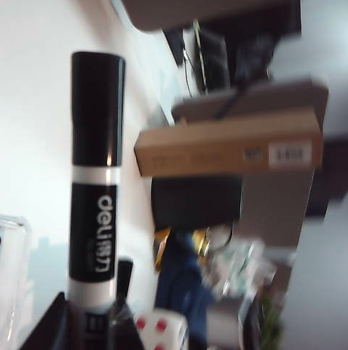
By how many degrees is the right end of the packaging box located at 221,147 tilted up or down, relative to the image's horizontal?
up by 7 degrees
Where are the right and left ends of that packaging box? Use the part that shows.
322,135 and 135,157
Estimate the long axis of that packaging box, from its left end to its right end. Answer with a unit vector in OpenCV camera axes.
(0.96, -0.09, -0.26)
